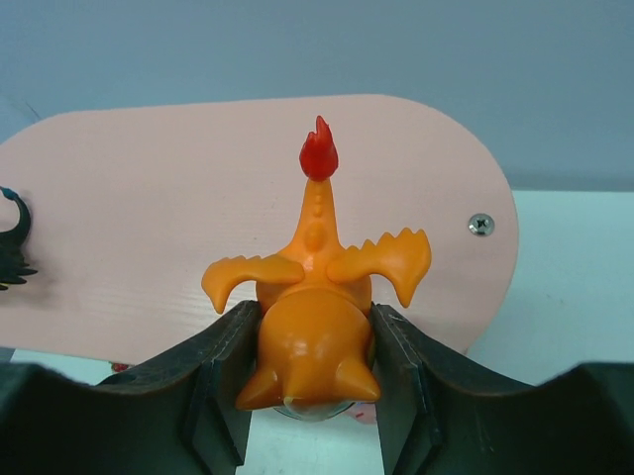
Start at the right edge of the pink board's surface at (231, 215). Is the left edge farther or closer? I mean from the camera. farther
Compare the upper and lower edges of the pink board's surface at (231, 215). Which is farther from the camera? the upper edge
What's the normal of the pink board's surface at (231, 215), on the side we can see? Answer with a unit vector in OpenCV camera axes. x=-0.21, y=-0.36, z=-0.91
